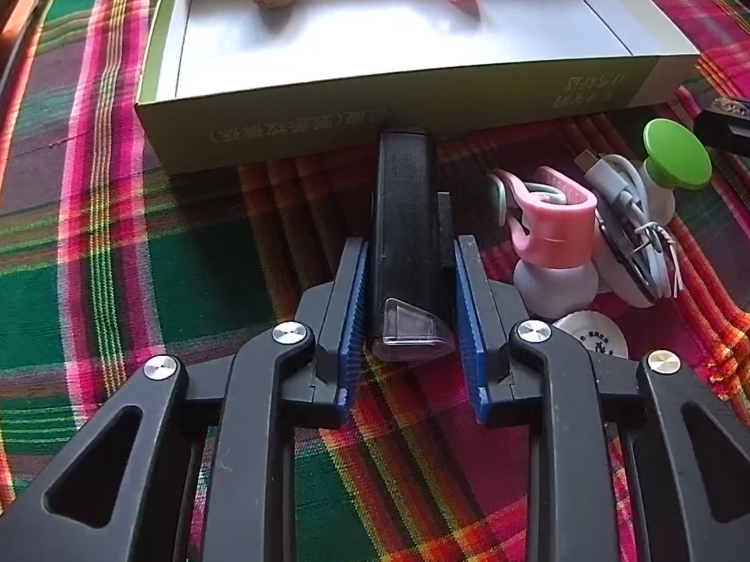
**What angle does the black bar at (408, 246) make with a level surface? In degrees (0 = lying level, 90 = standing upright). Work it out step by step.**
Ends: upper (405, 129); lower (411, 362)
Axis, lower to upper (right, down, forward): (0.02, -0.93, 0.36)
Up: (0.06, -0.35, -0.94)
Result: 1°.

